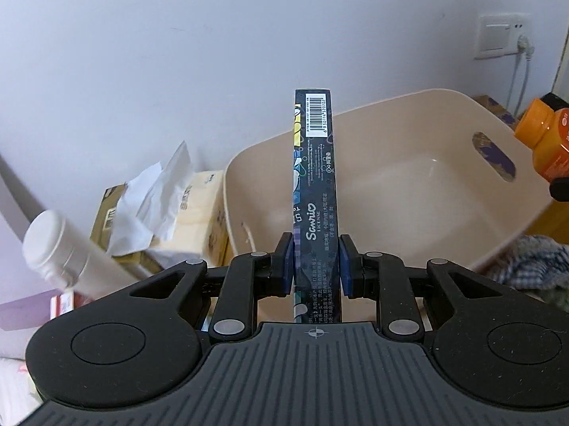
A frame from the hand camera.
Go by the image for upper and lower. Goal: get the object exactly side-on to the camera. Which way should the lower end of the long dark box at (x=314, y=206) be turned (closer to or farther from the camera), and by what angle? turn it farther from the camera by 17 degrees
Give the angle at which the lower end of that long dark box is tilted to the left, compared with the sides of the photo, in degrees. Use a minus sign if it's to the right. -1
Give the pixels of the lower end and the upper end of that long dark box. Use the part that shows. (x=317, y=324) and (x=312, y=89)
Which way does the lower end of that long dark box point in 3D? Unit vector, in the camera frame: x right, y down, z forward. [-0.01, 0.97, -0.23]
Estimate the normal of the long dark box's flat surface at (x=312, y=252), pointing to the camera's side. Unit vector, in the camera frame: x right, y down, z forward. [-0.03, -0.25, -0.97]
